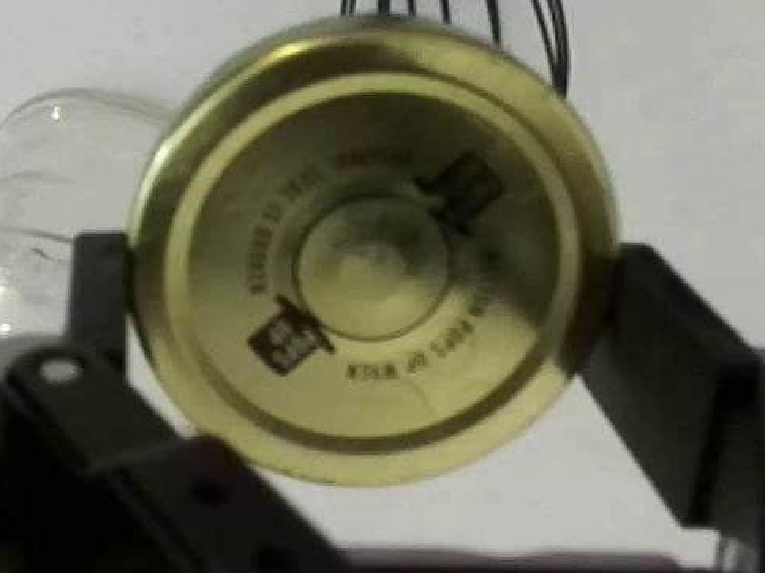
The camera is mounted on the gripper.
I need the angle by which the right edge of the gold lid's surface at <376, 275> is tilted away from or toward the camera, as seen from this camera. 8 deg away from the camera.
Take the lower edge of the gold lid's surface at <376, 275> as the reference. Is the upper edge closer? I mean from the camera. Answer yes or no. Yes.
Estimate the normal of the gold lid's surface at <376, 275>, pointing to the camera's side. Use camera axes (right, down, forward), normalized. x=0.13, y=0.28, z=-0.95
